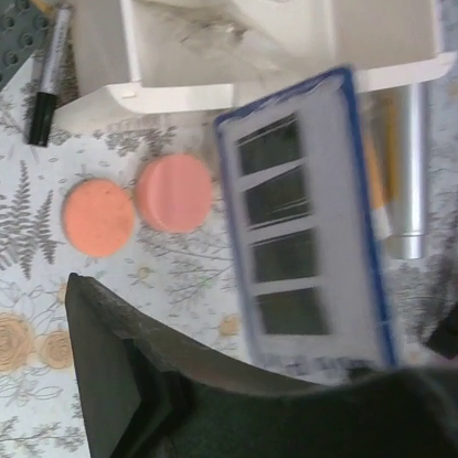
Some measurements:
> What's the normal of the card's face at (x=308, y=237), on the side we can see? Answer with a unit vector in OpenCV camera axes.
(-0.73, 0.12, -0.67)
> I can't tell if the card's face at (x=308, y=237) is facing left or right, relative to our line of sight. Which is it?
left
